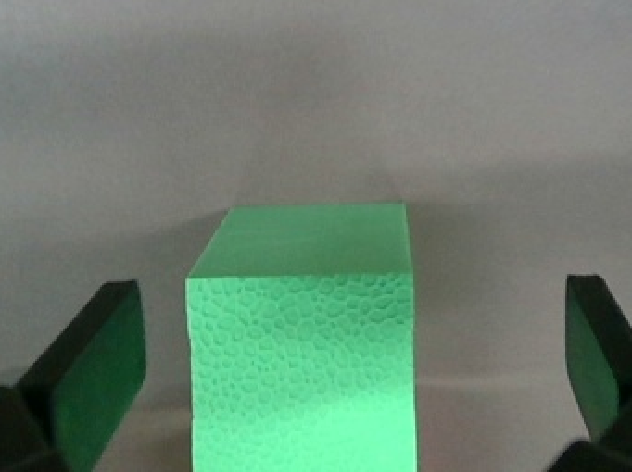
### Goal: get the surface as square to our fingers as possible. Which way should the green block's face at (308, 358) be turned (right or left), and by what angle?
turn it left by 1 degree

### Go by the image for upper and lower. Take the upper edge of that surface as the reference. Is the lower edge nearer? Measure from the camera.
no

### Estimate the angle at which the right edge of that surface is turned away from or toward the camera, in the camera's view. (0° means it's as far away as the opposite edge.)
toward the camera by 6 degrees

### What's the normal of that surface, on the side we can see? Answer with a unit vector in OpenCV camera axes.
[-0.10, 0.32, -0.94]

